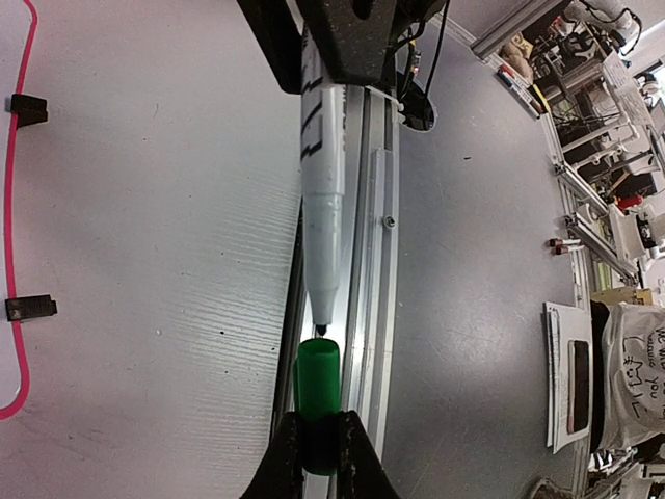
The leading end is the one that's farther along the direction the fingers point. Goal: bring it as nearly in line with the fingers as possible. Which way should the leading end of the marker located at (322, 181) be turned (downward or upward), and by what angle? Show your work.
Ends: upper (318, 28); lower (325, 335)
Axis, lower to upper (right, down, forward): (-0.02, -0.98, -0.17)
Fingers: (-0.02, -0.45, 0.90)
Result: turn it downward by 74 degrees

